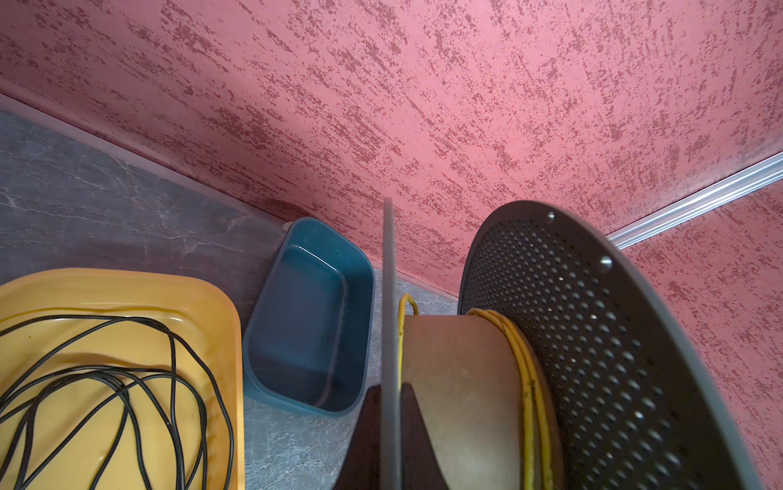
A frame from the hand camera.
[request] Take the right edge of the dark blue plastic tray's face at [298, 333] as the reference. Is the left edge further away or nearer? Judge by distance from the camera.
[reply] nearer
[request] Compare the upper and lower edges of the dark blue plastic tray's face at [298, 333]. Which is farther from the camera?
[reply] upper
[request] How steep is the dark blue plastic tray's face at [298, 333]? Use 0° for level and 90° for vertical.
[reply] 2°
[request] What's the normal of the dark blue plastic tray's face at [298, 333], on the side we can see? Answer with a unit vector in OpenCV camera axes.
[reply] [0.71, -0.47, -0.52]
